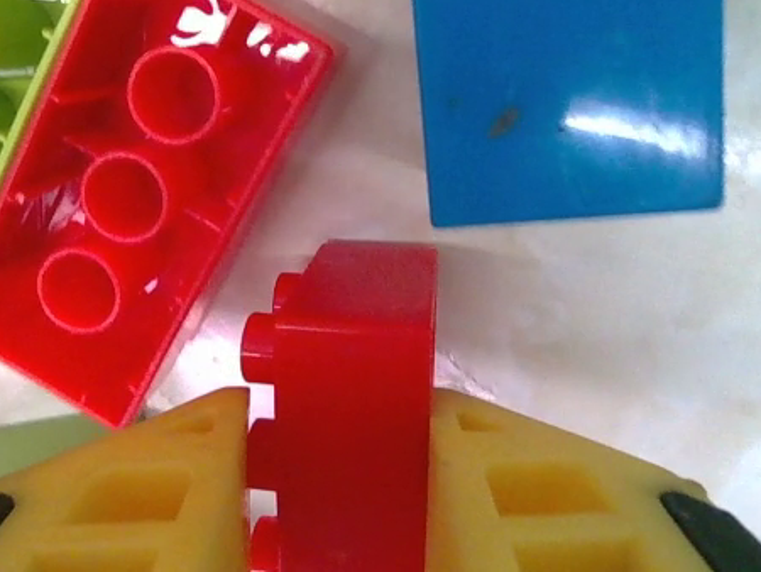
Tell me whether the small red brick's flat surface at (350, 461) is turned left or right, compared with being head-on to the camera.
Left.
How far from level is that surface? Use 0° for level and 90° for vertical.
1 degree.
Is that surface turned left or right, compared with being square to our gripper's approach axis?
Left.
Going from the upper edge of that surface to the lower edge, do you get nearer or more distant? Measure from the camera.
More distant.
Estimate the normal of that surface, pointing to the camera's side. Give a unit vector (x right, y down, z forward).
x=-0.08, y=0.37, z=-0.93
